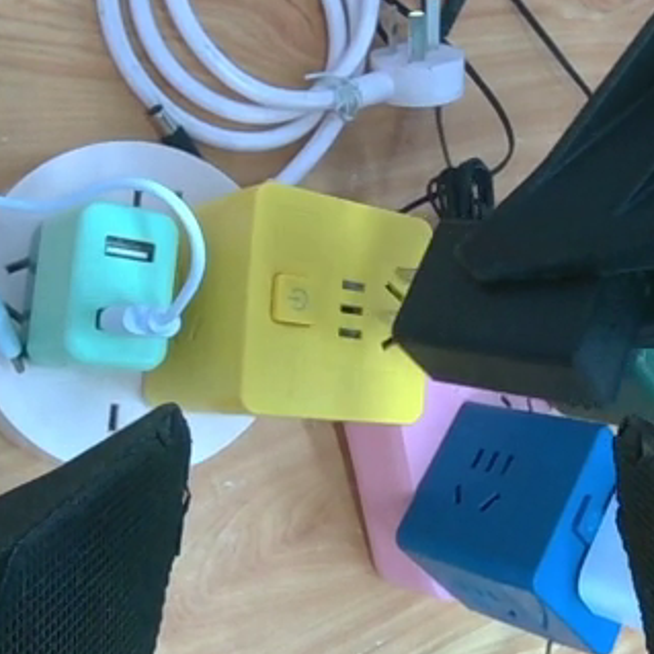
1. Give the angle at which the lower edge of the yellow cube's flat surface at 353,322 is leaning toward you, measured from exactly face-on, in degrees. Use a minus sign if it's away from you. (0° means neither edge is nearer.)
3
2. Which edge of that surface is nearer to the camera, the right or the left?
left
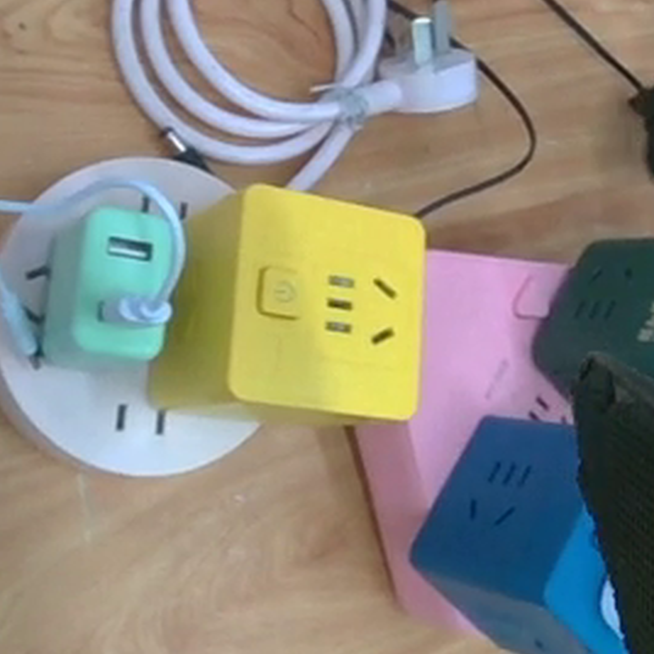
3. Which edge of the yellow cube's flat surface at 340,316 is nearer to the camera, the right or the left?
left
